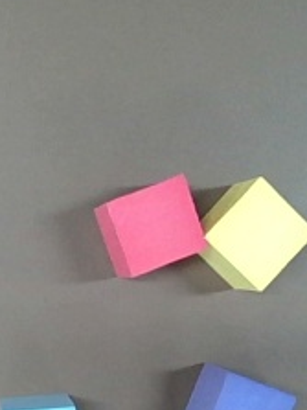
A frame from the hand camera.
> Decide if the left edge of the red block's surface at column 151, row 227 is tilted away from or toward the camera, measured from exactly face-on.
toward
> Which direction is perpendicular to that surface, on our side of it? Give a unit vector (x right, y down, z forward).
(0.24, -0.07, -0.97)
